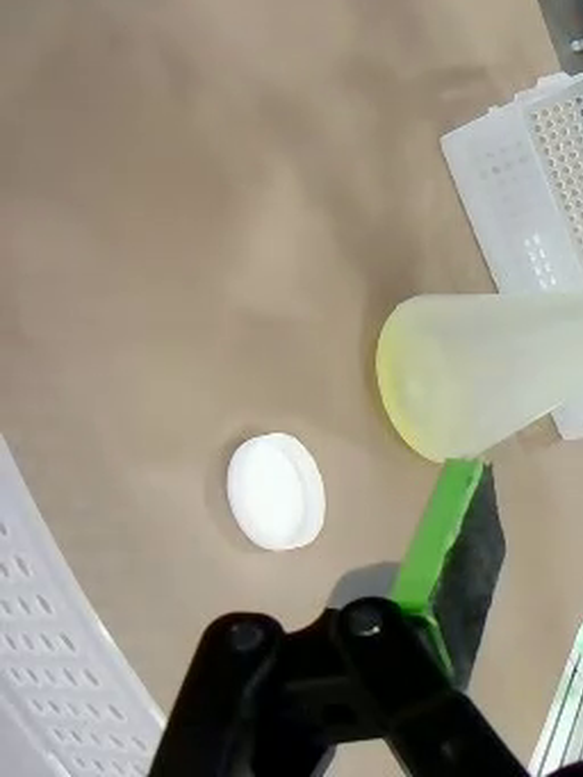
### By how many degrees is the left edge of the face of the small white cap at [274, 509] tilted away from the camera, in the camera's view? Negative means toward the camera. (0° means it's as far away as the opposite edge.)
-41

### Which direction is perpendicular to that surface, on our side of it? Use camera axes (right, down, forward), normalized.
[0.68, -0.18, -0.71]

